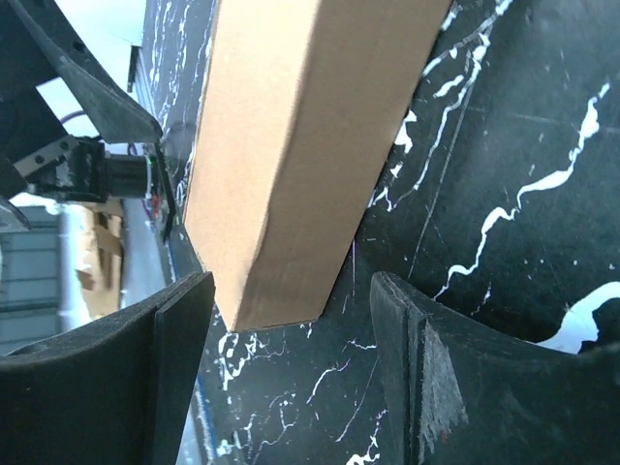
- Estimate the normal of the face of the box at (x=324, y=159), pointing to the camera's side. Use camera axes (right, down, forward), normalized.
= [0.45, 0.54, -0.71]
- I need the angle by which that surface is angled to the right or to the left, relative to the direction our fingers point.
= To the right by 26 deg.
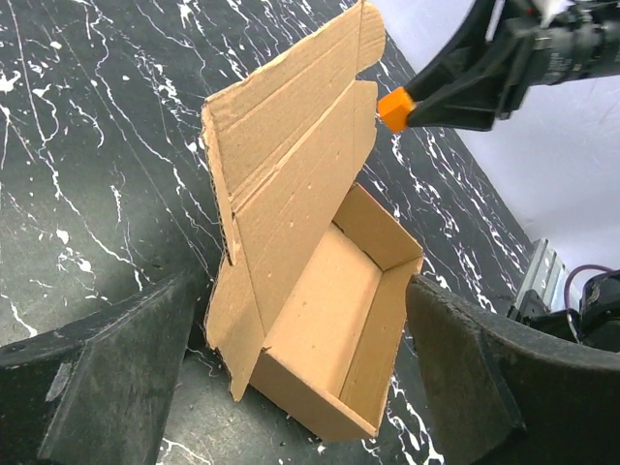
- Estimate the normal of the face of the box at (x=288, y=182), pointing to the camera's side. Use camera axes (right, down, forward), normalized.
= [0.92, 0.19, -0.33]
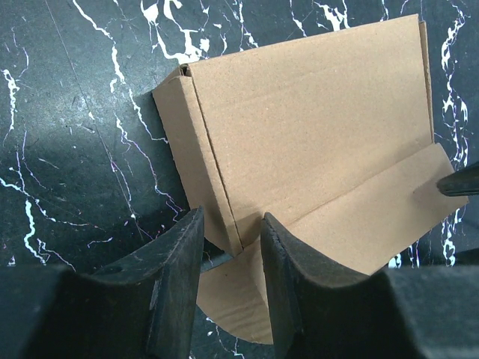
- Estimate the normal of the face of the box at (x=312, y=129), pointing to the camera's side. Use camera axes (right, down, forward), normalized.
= [0.50, 0.10, -0.86]
